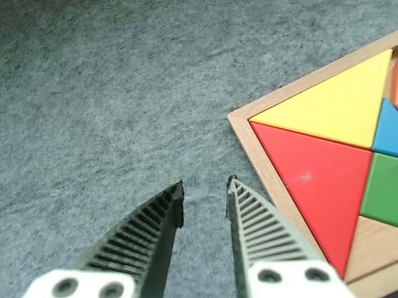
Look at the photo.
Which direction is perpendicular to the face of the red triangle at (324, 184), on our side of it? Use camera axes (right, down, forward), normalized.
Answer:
x=-0.26, y=-0.35, z=-0.90
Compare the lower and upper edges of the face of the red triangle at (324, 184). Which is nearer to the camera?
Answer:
Lower.
